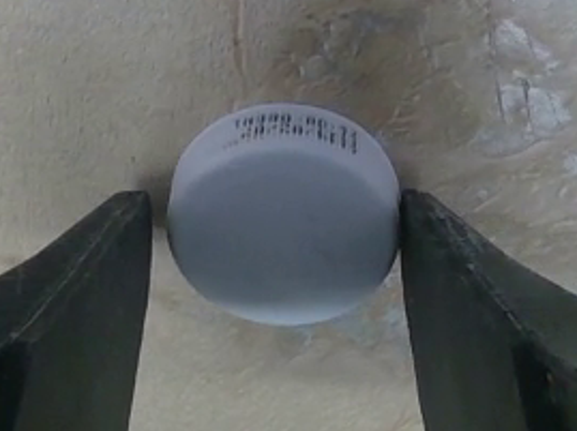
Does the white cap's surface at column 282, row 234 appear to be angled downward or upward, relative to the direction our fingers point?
Up
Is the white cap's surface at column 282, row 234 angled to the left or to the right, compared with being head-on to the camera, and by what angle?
Left by 2 degrees
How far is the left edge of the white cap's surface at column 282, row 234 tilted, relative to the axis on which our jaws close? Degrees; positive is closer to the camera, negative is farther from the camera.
-2
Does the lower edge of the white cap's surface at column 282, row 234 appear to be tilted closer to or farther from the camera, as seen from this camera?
Farther
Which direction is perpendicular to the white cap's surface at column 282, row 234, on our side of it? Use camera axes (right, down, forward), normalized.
[-0.03, 0.46, -0.89]
